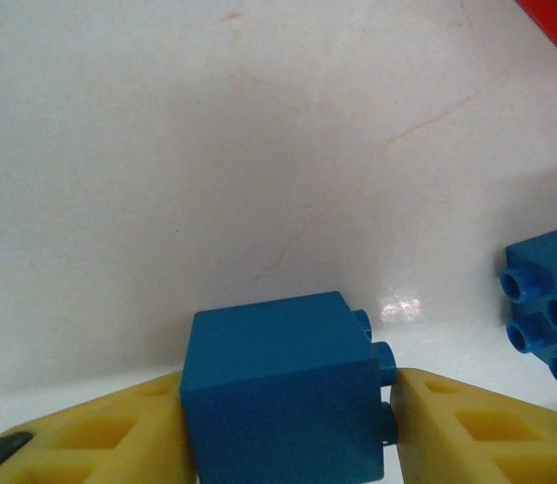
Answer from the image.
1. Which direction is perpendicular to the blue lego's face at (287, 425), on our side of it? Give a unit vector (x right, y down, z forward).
[0.11, 0.24, -0.96]
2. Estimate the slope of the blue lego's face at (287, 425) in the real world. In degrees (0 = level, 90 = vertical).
3°.
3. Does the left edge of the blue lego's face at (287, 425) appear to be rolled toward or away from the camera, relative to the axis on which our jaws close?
Toward the camera.
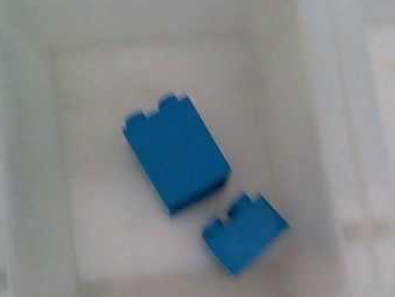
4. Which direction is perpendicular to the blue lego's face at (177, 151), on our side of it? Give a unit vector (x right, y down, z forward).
[-0.01, -0.33, -0.95]
